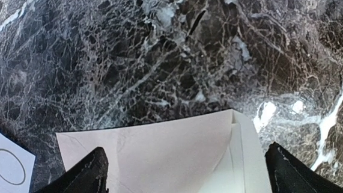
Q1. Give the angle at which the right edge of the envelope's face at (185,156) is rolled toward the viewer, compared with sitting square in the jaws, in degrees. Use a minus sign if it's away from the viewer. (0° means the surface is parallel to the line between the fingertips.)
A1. -2

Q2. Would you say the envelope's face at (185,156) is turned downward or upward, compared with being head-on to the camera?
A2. downward

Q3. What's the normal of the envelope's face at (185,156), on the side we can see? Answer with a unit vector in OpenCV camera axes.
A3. (-0.03, 0.11, -0.99)

